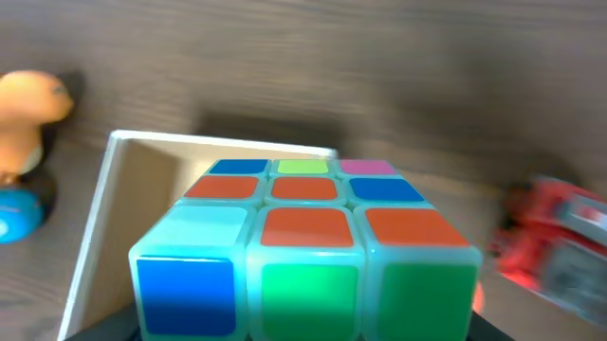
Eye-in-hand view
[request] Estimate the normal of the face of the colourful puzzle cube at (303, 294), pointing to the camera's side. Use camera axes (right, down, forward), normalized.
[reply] [-0.01, 0.24, -0.97]
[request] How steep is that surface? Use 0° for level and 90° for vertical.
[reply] 26°
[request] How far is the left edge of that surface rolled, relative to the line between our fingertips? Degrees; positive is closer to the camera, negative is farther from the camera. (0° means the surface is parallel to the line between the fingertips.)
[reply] -1
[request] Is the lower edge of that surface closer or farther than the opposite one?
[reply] Farther
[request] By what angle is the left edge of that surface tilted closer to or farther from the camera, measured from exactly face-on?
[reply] Farther by 1°
